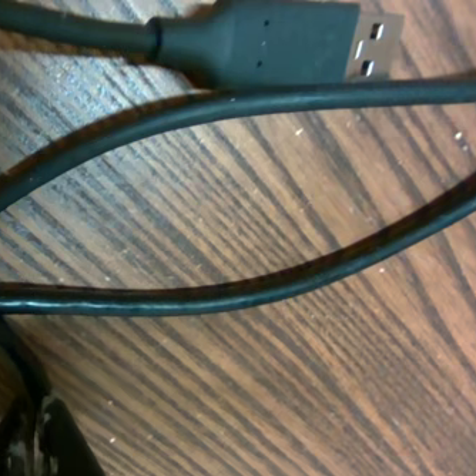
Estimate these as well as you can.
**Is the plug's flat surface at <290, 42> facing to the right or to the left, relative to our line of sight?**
to the right

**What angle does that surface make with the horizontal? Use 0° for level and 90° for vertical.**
4 deg

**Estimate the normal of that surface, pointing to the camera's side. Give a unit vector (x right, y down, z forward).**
(0.56, 0.32, -0.77)

